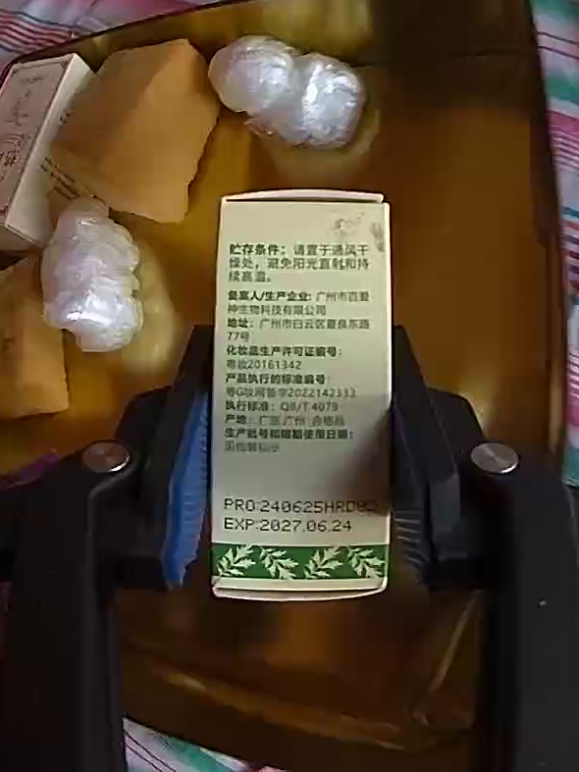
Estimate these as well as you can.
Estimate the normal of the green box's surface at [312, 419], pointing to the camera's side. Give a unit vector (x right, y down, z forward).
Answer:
x=-0.03, y=0.05, z=-1.00
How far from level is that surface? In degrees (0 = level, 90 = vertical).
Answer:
23°.
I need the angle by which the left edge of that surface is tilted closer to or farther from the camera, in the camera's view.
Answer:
0°.
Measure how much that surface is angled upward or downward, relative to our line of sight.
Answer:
Downward by 6°.
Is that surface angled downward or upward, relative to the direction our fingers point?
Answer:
Upward.
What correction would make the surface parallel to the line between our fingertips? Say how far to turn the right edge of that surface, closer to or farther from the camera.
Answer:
Turn it farther from the camera by 1°.
